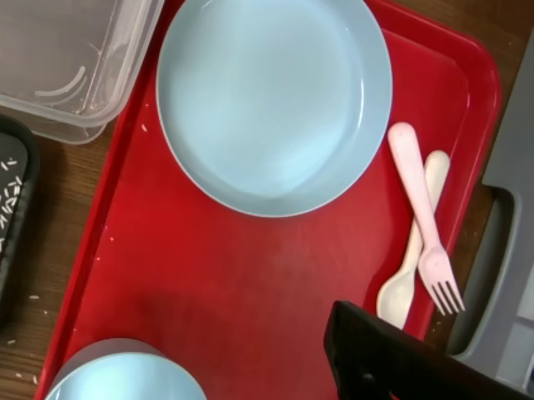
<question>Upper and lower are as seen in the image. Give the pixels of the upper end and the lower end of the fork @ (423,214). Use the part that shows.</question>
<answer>(398,123) and (450,314)</answer>
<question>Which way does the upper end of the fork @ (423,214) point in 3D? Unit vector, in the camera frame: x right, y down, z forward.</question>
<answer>x=-0.26, y=-0.95, z=-0.18</answer>
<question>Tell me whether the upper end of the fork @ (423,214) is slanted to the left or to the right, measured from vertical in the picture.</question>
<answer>Left</answer>
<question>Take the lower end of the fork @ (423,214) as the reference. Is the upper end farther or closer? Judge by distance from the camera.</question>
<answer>Closer</answer>
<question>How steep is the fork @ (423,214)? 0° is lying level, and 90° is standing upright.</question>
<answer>5°</answer>
